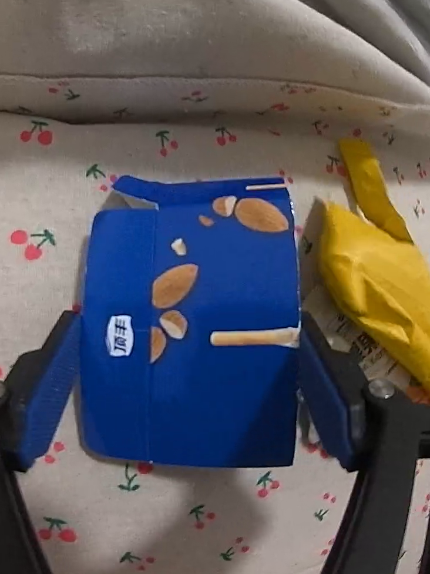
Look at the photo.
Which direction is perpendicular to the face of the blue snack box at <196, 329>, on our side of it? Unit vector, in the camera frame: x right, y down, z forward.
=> (-0.04, -0.15, -0.99)
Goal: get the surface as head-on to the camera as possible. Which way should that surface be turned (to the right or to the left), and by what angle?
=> turn it right by 5°
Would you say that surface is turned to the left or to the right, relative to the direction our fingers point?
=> left
